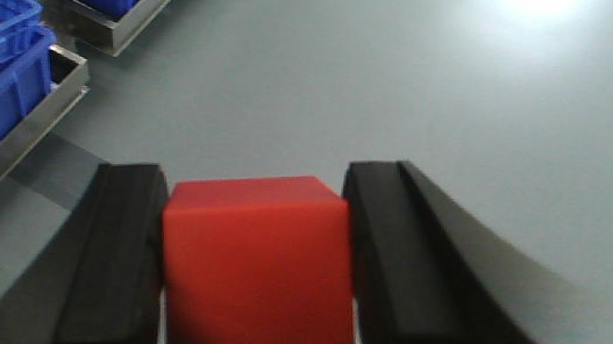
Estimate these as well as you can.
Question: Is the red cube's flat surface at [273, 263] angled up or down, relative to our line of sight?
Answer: down

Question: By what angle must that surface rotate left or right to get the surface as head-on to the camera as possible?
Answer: turn it 7° left

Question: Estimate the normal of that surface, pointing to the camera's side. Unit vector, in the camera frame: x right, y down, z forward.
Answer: [0.18, 0.20, -0.96]

